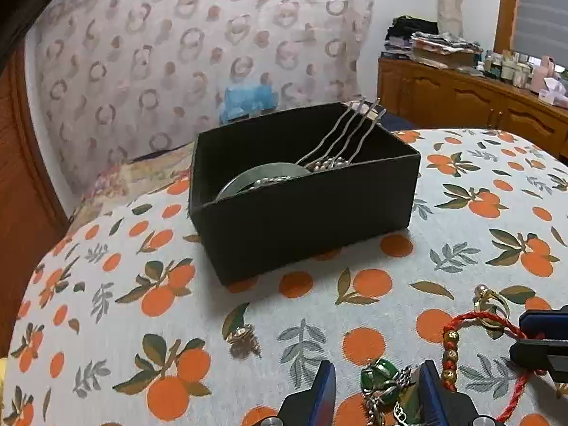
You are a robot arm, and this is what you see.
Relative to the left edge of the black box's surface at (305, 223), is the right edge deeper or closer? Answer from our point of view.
deeper

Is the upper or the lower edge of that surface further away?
lower

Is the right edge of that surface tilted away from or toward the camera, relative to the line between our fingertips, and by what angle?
away by 28°

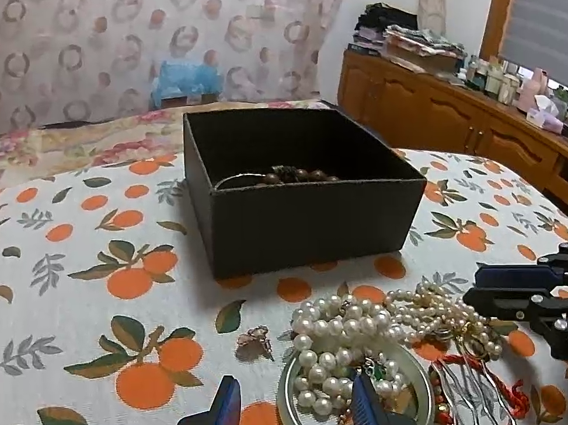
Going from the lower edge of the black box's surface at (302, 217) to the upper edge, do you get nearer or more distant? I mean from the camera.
nearer

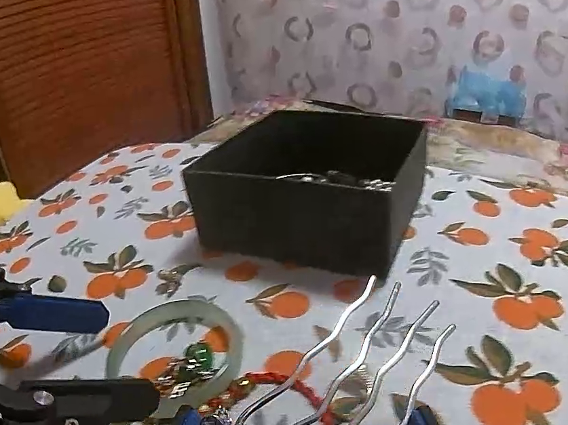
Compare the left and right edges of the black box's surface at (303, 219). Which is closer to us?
right

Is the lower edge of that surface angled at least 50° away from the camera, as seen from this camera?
nope

